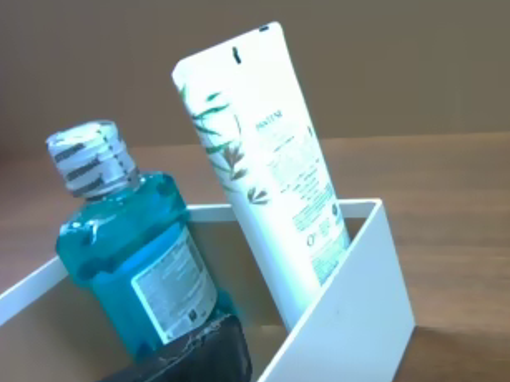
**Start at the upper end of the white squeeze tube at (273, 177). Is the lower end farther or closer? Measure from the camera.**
farther

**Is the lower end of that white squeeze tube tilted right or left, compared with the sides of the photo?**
right

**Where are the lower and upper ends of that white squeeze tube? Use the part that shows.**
(321, 315) and (223, 32)

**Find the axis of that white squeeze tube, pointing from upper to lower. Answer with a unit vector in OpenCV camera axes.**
x=0.31, y=0.91, z=0.28

